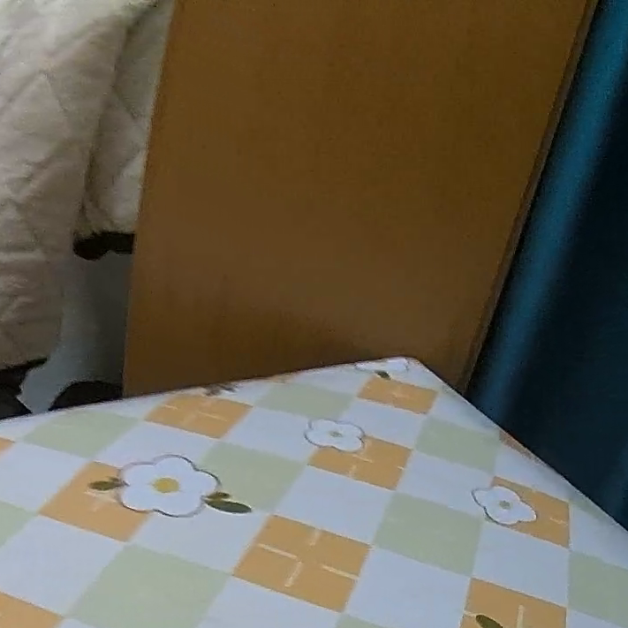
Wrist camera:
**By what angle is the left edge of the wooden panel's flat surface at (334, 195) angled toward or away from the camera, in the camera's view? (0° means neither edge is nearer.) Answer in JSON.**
{"direction": "toward", "degrees": 2}

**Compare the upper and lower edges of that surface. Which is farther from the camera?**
Lower

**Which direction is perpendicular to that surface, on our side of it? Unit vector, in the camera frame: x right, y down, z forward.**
x=0.01, y=0.36, z=-0.93

